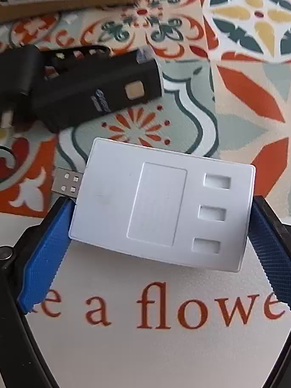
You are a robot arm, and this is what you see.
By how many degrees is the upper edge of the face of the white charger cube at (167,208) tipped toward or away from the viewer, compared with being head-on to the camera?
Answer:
away from the viewer by 5 degrees
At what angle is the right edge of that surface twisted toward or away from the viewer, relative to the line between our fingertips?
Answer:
toward the viewer by 2 degrees
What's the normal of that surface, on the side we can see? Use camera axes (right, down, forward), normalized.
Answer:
(-0.09, -0.14, -0.99)
